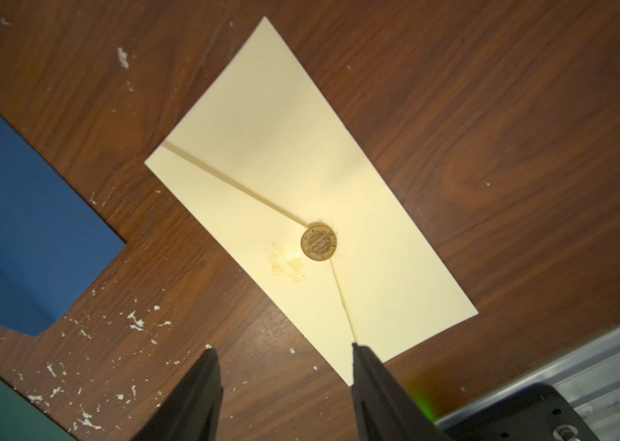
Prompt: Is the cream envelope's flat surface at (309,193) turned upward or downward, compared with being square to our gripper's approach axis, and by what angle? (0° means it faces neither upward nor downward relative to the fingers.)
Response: up by 13 degrees

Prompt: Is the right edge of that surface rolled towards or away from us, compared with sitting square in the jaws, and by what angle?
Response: towards by 5 degrees

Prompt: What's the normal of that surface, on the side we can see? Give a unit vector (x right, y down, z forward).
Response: [0.06, 0.23, -0.97]

